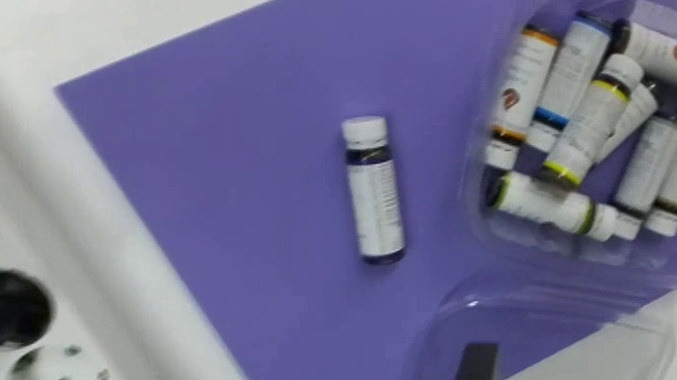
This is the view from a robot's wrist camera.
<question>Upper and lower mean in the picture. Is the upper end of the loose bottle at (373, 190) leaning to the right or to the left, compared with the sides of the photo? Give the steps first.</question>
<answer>Ends: upper (362, 116); lower (383, 261)
Result: left</answer>
